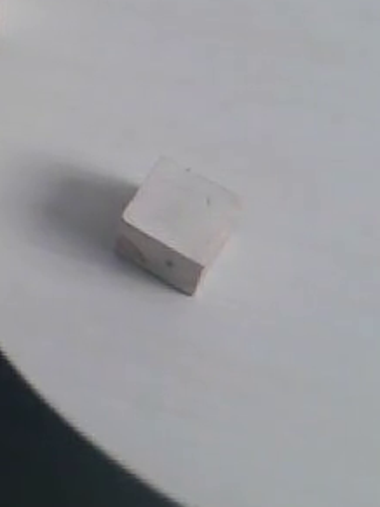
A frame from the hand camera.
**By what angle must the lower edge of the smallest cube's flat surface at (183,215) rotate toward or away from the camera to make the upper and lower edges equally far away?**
turn it away from the camera by 24°

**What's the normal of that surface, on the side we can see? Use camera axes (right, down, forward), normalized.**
(0.13, -0.37, -0.92)

